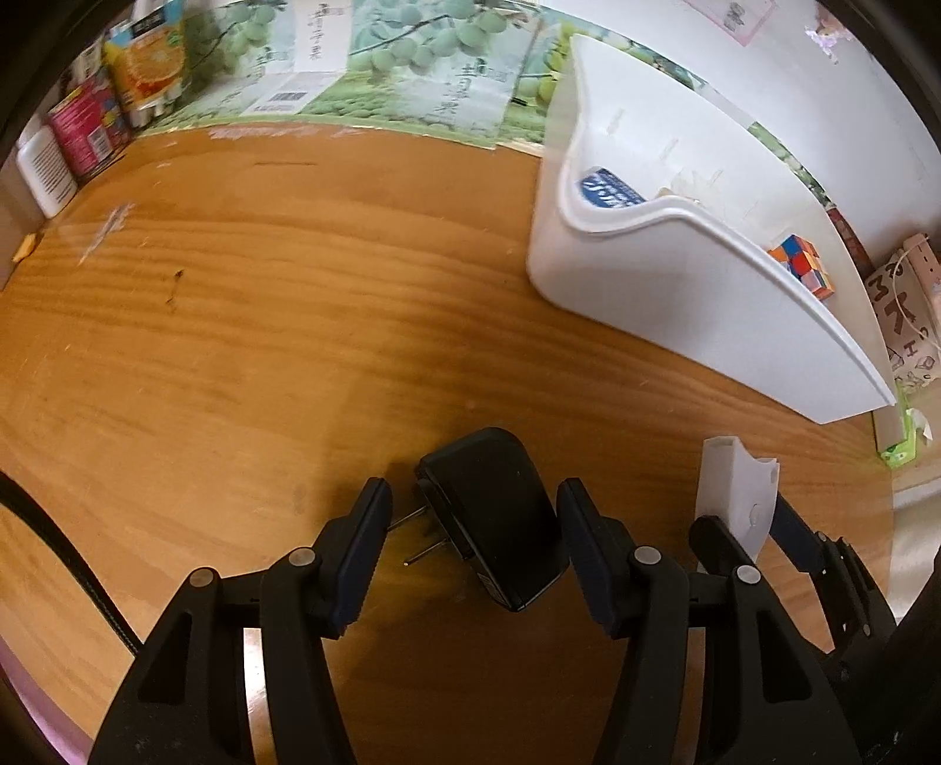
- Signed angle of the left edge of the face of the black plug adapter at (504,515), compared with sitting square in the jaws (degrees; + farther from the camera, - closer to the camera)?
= -16
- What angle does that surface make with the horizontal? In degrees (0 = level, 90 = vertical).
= 6 degrees
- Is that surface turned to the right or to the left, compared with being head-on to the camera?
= right
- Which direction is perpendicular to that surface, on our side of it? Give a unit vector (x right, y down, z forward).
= [0.29, -0.37, -0.88]
